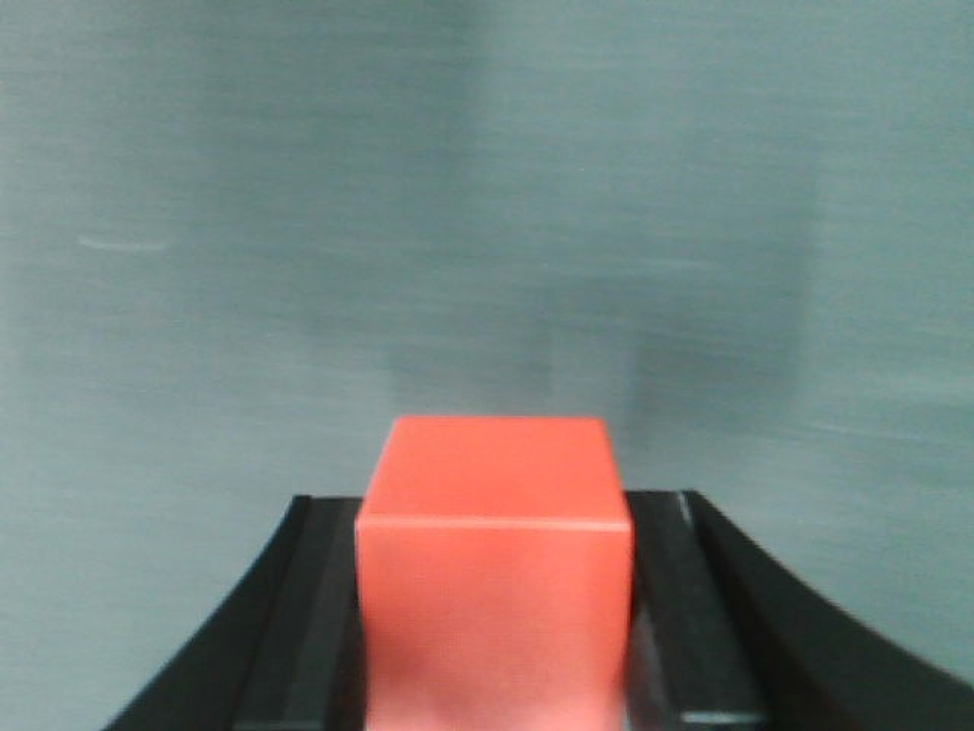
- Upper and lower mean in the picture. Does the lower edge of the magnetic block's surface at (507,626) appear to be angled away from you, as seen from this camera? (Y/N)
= Y
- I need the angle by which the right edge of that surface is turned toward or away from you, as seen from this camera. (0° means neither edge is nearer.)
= 1° away from me
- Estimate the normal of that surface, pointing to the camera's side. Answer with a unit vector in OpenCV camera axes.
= (-0.01, 0.29, -0.96)
